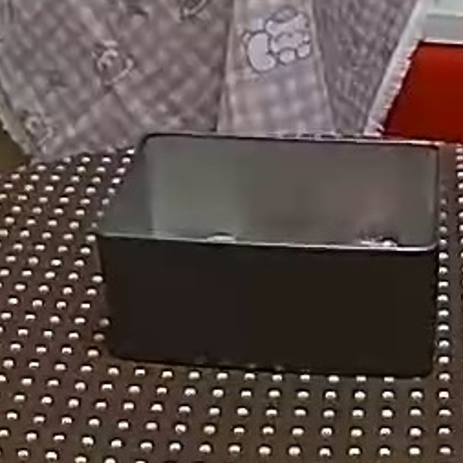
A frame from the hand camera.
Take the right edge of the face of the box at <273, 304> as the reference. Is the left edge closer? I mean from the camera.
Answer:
No
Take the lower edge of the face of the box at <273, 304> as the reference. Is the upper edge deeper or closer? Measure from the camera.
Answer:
Closer
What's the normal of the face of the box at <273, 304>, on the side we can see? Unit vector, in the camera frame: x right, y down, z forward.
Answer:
[-0.17, 0.55, -0.82]
